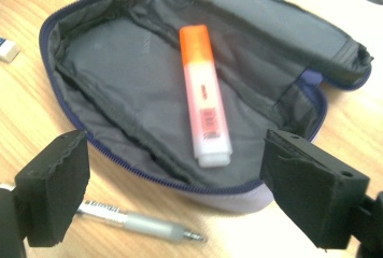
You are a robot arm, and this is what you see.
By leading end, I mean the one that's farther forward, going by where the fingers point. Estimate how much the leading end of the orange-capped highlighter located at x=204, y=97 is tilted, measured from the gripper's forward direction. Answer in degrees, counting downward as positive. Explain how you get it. Ends: upper x=192, y=25; lower x=216, y=166
Axis, lower to upper (right, down, forward): (-0.13, -0.92, 0.36)
Fingers: (-0.15, -0.31, 0.94)
Result: -50
